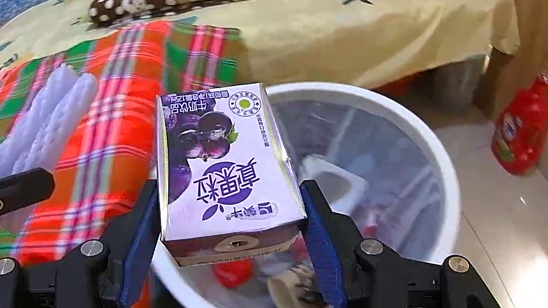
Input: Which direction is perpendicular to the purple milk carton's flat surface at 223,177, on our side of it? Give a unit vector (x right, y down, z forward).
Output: [0.10, -0.55, -0.83]
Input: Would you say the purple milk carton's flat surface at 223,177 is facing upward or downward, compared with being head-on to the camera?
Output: up
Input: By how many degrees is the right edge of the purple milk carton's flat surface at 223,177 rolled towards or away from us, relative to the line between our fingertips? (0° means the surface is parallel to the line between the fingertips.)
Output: towards by 2 deg
